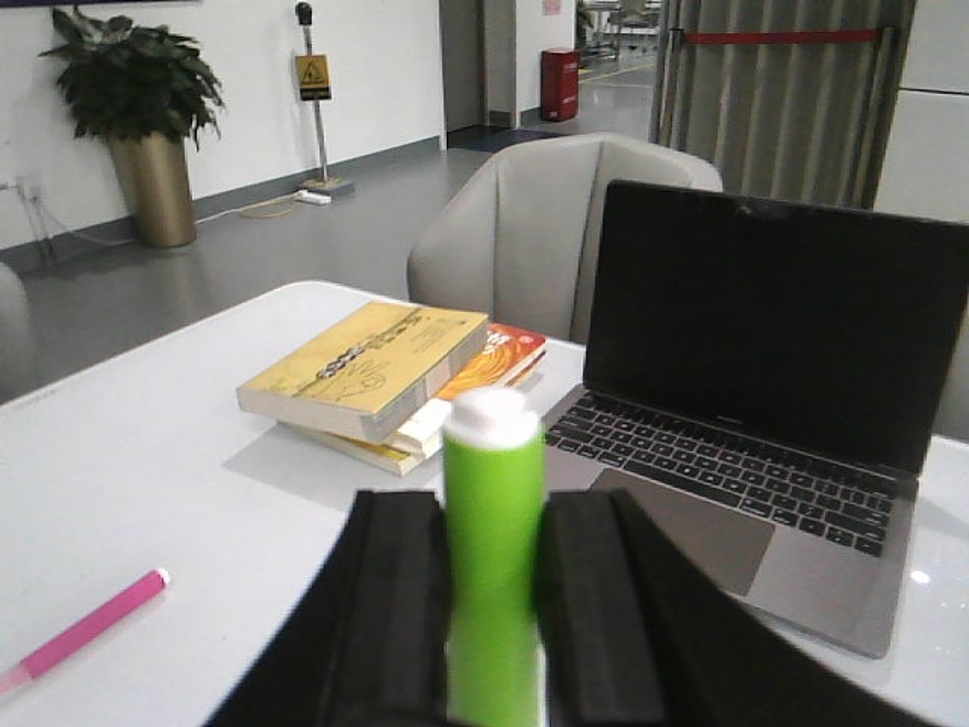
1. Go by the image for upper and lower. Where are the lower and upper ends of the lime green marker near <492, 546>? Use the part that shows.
<492, 726> and <493, 388>
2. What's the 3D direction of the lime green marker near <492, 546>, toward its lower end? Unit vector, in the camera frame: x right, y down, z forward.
[0.00, 0.95, 0.30]
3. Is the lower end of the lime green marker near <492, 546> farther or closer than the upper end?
farther
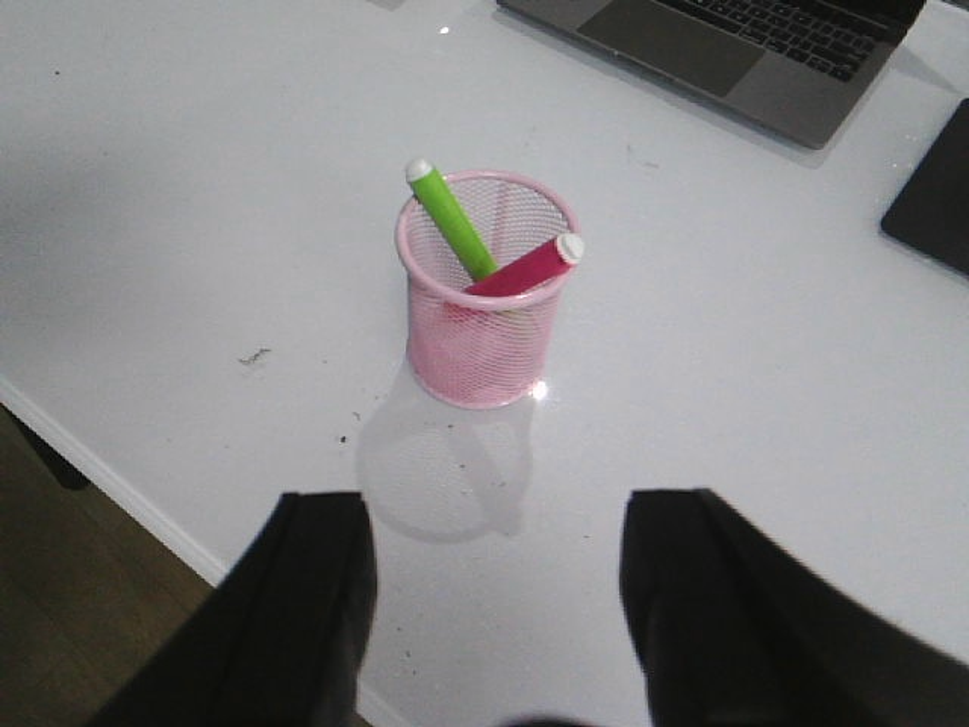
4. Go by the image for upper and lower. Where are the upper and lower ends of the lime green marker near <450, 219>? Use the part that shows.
<412, 161> and <488, 275>
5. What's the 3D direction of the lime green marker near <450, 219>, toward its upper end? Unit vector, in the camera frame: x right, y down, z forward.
[-0.49, -0.66, -0.57]
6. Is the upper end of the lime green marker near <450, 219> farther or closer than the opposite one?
closer
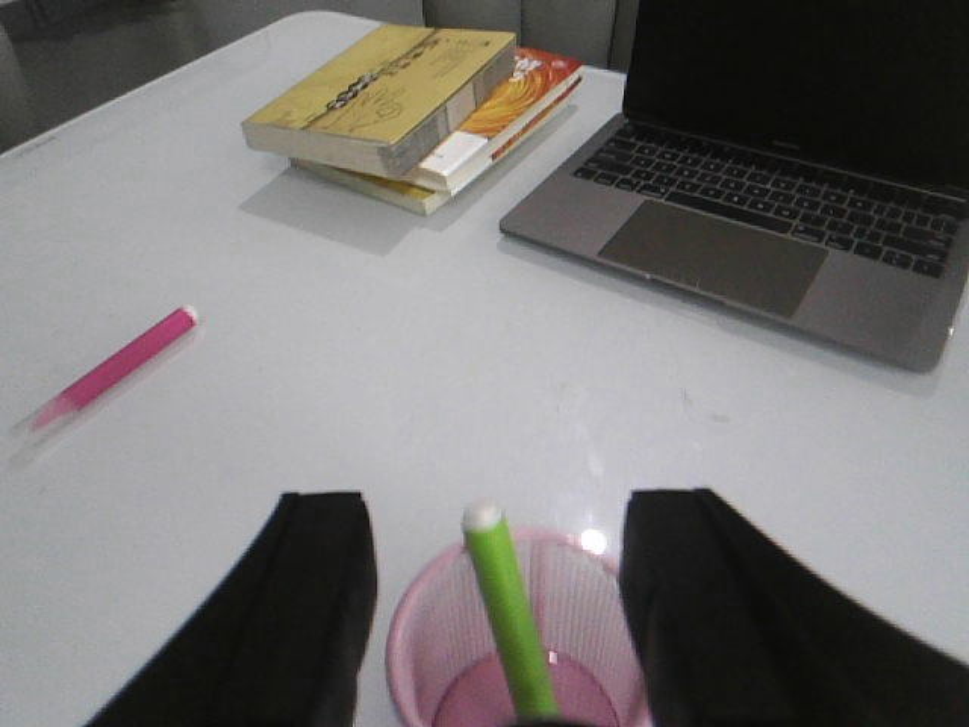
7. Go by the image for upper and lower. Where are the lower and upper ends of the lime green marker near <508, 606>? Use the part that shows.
<540, 720> and <480, 504>
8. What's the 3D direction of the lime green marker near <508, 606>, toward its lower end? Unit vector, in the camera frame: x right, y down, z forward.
[0.24, 0.93, 0.29]
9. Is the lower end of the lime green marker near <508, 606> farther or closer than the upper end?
farther
